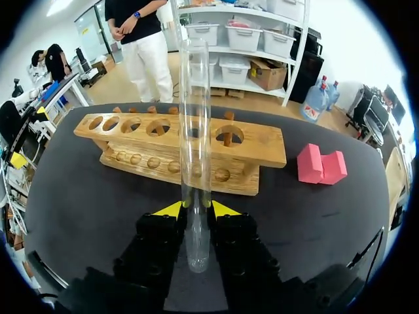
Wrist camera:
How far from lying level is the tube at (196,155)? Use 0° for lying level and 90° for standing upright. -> 35°
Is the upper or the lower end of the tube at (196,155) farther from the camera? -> Lower
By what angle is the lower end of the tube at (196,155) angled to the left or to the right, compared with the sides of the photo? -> Right by 1°
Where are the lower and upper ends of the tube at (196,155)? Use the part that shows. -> (200,272) and (194,38)
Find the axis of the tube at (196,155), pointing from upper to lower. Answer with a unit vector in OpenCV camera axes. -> [0.02, 0.99, 0.10]
